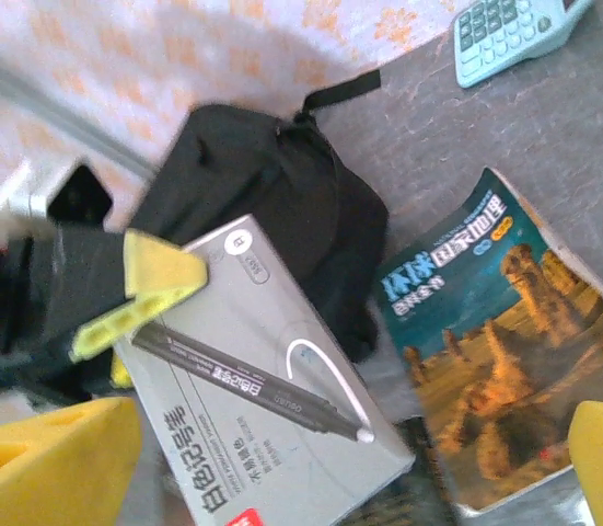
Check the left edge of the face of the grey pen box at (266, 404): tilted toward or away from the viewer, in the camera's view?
away
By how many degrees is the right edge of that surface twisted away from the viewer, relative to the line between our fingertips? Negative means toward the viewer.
-1
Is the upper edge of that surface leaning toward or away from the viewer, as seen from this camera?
away
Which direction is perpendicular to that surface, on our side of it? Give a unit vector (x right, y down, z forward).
[-0.13, -0.50, -0.86]
